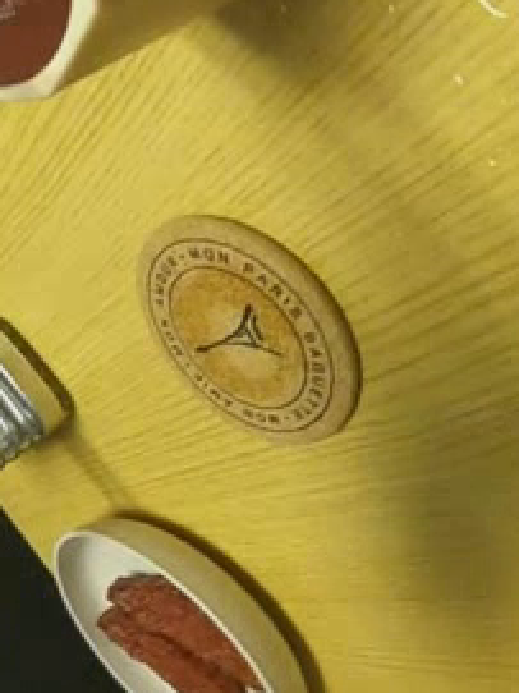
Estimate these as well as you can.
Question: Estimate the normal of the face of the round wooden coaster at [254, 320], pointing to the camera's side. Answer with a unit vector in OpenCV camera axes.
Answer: (-0.58, 0.49, -0.65)

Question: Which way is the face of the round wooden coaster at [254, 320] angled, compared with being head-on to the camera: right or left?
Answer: left

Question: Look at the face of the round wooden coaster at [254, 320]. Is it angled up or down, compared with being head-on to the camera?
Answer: down

